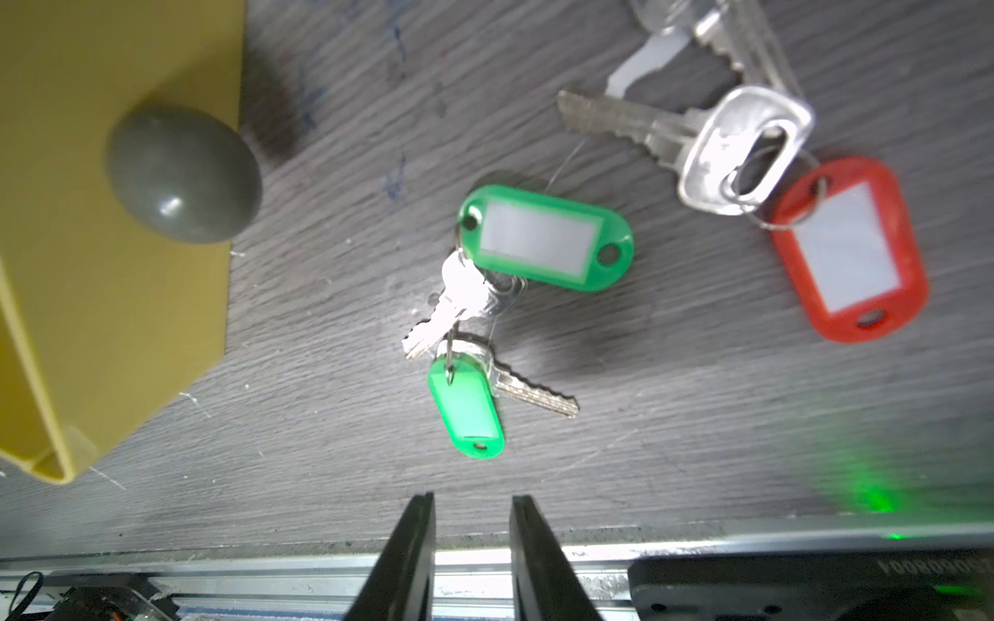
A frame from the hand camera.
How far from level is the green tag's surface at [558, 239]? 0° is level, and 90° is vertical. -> 3 degrees
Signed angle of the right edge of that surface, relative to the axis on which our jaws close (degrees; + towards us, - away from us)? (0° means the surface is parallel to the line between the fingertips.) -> 10
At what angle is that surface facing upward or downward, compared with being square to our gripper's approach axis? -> down by 1 degree
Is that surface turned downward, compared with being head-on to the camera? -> yes
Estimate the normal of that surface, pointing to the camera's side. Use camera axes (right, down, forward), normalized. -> [-0.13, 0.44, -0.89]
